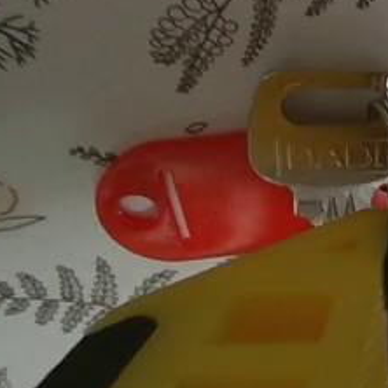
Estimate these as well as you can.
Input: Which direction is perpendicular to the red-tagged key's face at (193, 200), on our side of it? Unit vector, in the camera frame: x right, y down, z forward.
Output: [-0.24, 0.60, -0.76]
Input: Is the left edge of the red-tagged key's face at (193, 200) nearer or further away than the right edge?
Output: further away
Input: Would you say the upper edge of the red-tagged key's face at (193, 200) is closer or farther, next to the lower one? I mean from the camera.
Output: closer
